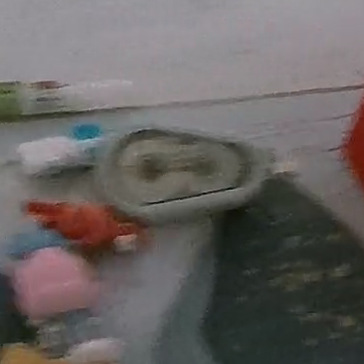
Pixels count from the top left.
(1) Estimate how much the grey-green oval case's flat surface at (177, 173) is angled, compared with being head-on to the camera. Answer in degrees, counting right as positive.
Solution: -3
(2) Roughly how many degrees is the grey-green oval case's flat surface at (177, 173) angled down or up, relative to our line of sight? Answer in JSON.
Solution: {"direction": "up", "degrees": 20}
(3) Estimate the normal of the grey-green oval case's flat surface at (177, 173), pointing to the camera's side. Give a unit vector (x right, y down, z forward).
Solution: x=-0.05, y=-0.34, z=-0.94
